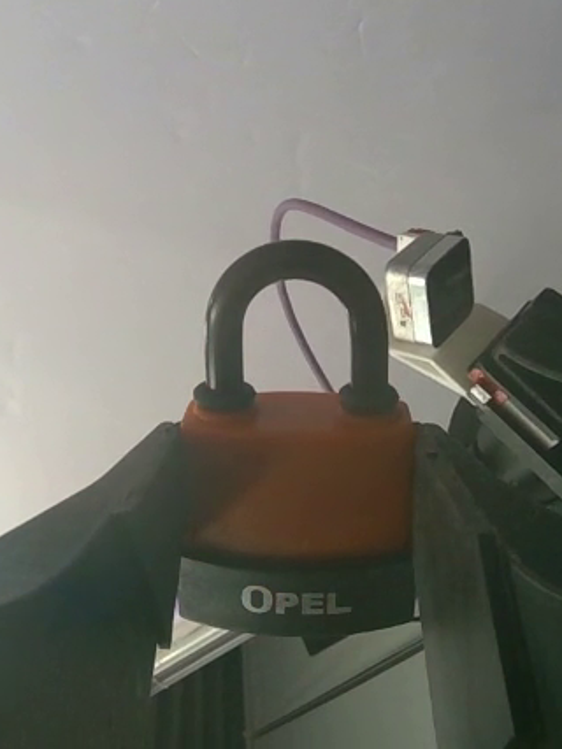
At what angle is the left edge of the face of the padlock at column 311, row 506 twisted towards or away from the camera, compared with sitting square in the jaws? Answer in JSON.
{"direction": "away", "degrees": 2}
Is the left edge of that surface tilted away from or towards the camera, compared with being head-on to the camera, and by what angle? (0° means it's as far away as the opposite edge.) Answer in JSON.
{"direction": "away", "degrees": 1}
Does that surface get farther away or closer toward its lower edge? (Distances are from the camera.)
farther away
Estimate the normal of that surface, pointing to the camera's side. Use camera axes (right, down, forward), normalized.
x=-0.06, y=0.08, z=-0.99
